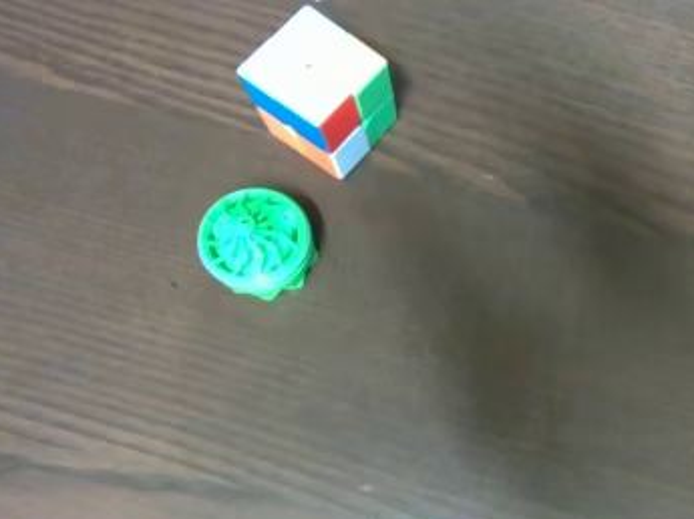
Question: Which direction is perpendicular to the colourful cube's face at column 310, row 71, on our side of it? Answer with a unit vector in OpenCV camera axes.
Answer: (-0.18, -0.38, -0.91)

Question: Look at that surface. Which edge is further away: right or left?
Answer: the left edge

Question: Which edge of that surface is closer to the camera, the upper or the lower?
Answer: the lower edge

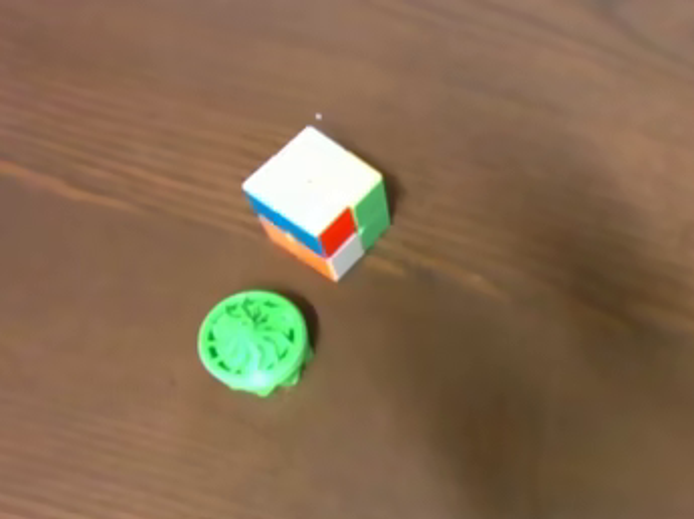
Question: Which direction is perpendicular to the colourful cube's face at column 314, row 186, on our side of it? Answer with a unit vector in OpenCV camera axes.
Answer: (-0.14, -0.48, -0.87)

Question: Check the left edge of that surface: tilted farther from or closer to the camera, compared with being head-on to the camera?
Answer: farther from the camera

